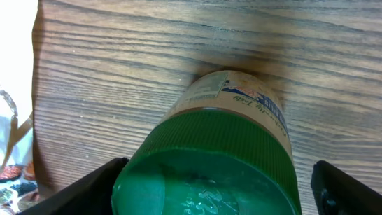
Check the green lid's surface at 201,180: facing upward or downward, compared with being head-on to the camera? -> downward
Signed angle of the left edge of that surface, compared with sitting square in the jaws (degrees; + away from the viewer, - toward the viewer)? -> 6
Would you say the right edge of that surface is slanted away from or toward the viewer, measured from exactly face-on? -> toward the viewer
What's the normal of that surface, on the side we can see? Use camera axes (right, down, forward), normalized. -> (-0.23, 0.37, -0.90)
